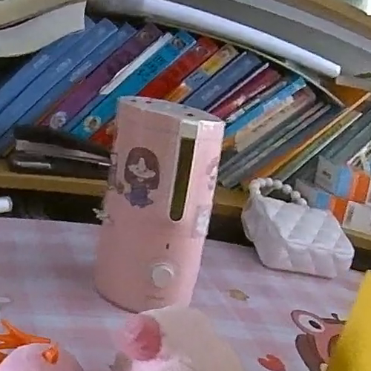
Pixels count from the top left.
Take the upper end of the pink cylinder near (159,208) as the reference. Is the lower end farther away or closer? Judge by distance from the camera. Farther away
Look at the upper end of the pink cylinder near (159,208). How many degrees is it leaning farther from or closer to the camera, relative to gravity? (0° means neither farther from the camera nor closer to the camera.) Farther by 1°
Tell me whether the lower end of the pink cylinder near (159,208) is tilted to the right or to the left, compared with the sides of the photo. Left
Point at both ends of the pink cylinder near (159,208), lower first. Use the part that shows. (138,312) and (174,103)
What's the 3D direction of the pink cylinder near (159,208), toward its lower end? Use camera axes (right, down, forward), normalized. x=-0.21, y=0.95, z=0.24
